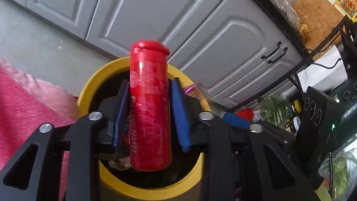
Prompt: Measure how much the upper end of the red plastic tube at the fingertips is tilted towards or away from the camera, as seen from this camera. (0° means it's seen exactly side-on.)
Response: 5° away.

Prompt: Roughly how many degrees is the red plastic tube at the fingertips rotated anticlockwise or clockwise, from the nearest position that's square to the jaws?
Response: 2° anticlockwise.

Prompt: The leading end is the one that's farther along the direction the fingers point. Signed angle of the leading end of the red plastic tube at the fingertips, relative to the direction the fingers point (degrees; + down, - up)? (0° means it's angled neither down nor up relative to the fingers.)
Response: -50

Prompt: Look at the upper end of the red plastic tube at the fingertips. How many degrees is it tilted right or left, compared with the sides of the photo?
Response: 2° left.

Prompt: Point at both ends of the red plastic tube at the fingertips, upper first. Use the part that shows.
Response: <147, 40> and <150, 171>

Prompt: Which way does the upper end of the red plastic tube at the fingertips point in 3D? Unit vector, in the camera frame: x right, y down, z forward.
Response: (-0.07, -0.99, 0.10)

